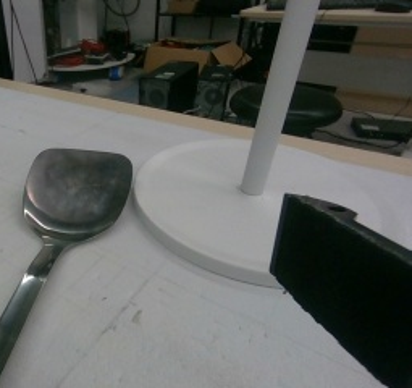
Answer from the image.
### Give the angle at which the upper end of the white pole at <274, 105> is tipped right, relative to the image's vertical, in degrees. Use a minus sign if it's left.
15

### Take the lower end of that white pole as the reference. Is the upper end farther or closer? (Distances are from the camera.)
closer

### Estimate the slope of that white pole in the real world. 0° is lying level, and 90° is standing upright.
89 degrees

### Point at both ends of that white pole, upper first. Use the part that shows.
<303, 0> and <250, 195>

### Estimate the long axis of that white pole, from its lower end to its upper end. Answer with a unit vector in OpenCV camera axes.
(0.15, -0.84, -0.53)

